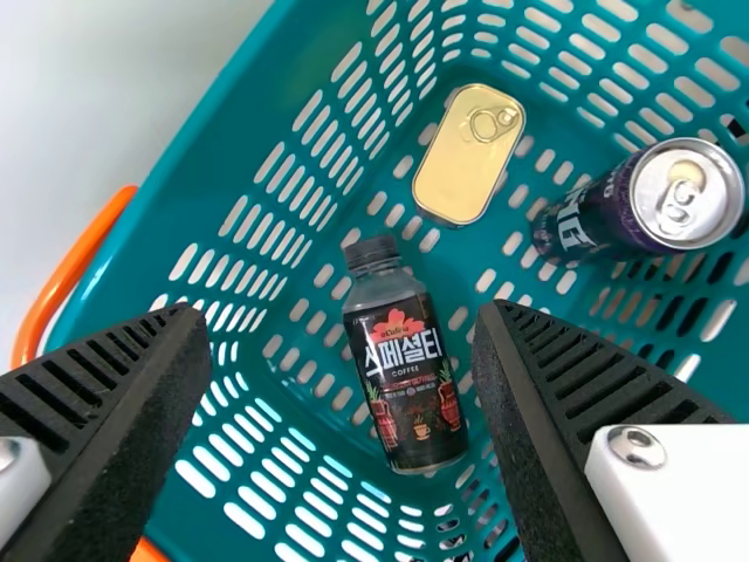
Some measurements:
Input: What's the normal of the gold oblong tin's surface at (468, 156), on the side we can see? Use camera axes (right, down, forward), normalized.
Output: [-0.06, -0.04, -1.00]
